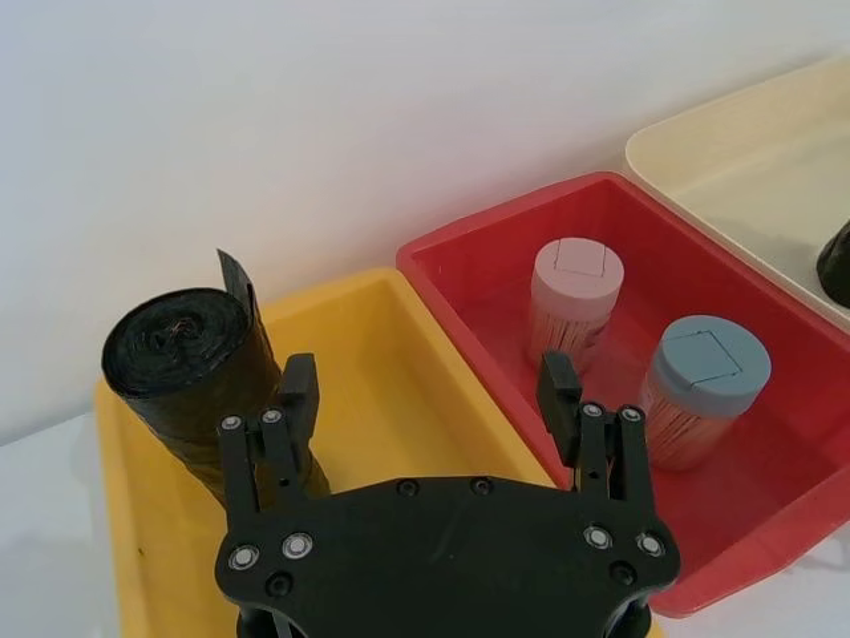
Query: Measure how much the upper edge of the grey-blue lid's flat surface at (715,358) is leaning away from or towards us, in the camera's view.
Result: 36° away.
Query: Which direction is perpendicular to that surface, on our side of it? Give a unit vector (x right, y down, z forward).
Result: [-0.08, -0.62, -0.78]
